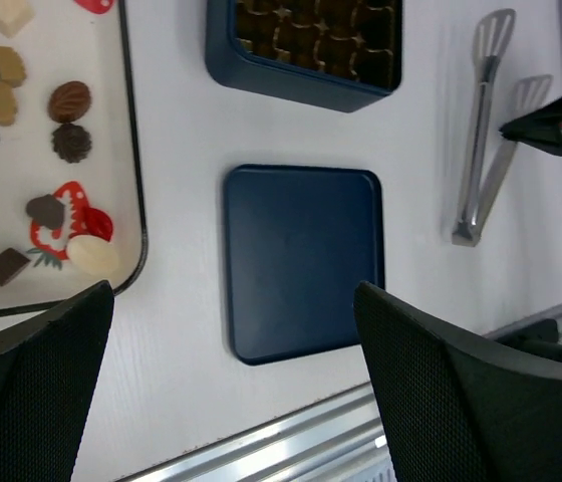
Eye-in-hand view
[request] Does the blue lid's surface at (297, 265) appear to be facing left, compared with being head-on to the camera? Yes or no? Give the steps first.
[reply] Normal (right, down, forward): x=0.52, y=-0.01, z=-0.86
Result: no
